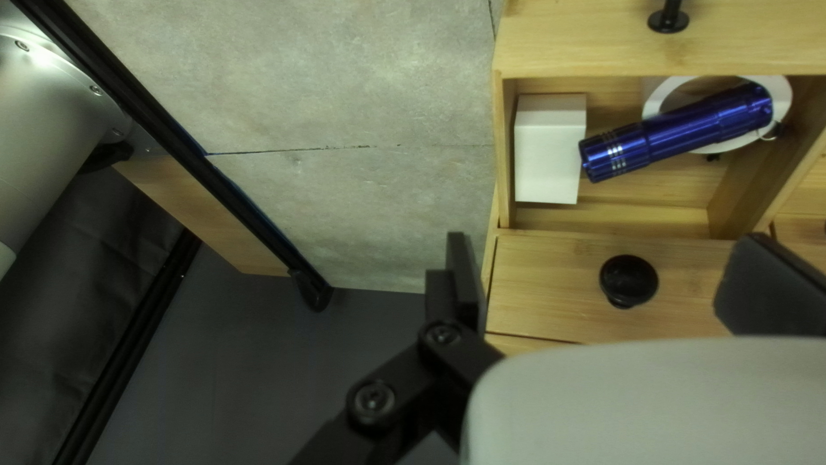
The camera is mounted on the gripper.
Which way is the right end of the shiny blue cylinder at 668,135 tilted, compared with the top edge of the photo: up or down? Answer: Up
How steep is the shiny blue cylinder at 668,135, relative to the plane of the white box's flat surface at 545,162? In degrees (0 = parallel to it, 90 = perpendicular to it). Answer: 17°
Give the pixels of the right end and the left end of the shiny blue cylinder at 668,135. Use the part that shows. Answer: 771,100 and 582,165
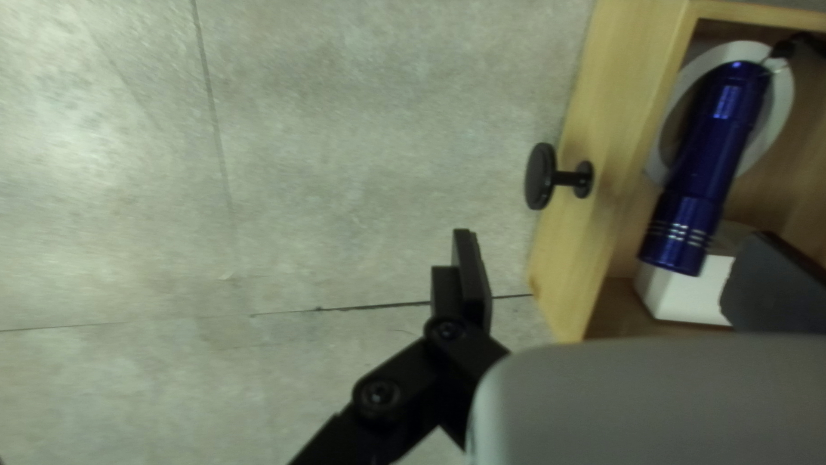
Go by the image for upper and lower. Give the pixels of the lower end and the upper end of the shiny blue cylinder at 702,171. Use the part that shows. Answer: 665,269 and 744,61
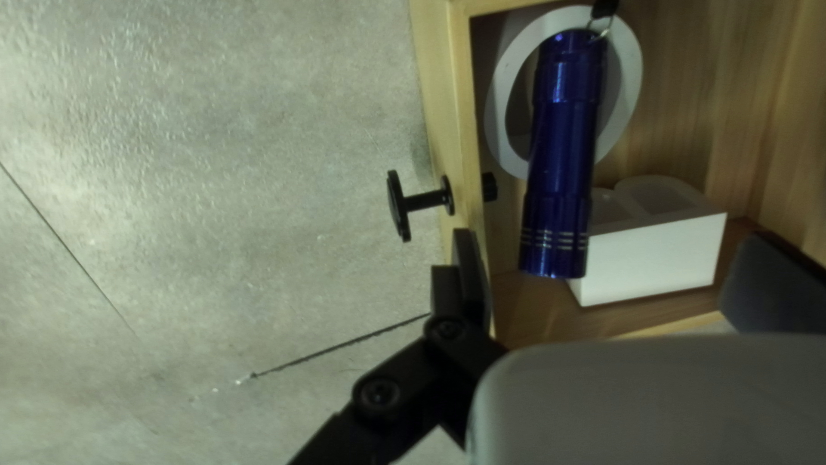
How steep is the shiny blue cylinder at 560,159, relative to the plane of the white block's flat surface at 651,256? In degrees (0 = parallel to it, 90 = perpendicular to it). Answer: 21°
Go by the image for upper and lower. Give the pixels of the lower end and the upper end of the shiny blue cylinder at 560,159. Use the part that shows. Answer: 549,277 and 573,29
